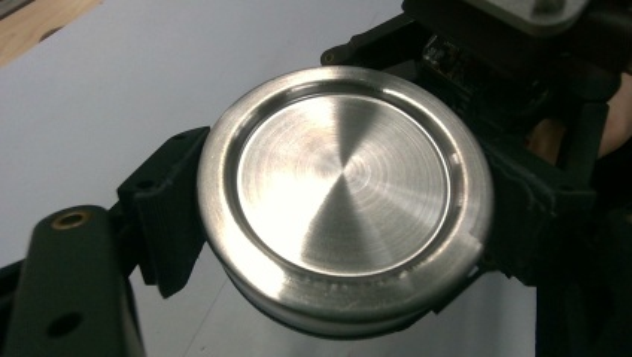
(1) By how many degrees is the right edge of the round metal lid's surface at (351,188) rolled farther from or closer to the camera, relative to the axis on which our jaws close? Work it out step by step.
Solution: Normal (right, down, forward): x=-0.02, y=-0.44, z=-0.90
Line between the fingertips: x=1.00, y=0.00, z=0.00
Result: 1 degree closer.
